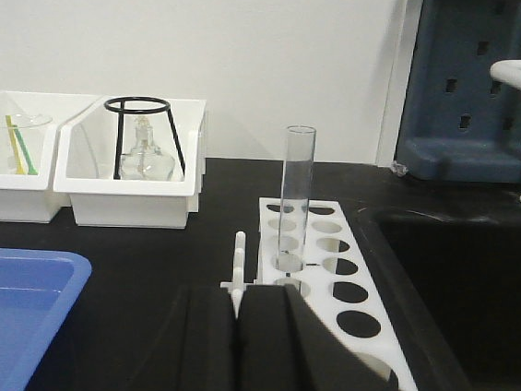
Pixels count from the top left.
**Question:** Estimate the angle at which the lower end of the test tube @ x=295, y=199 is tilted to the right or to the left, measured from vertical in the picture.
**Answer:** 5 degrees left.

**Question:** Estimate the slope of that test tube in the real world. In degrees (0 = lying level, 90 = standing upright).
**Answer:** 82 degrees.

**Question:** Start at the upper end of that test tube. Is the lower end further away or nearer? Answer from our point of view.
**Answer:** Further away.

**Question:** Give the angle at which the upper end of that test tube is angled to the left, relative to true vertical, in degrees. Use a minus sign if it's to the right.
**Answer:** 1

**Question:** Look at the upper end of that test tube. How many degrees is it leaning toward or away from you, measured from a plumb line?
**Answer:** 8 degrees toward.

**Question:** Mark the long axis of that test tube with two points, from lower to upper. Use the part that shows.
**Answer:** x=289, y=272 and x=301, y=125

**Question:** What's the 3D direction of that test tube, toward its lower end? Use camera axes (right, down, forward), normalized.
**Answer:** x=-0.03, y=0.85, z=0.52

